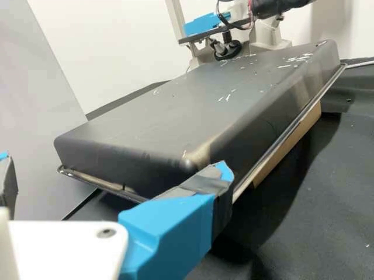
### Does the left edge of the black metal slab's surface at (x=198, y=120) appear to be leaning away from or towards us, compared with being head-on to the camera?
Away from us

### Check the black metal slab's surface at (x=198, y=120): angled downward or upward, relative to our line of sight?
Upward

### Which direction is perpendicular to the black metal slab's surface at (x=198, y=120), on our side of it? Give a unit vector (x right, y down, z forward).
x=-0.29, y=-0.87, z=-0.39

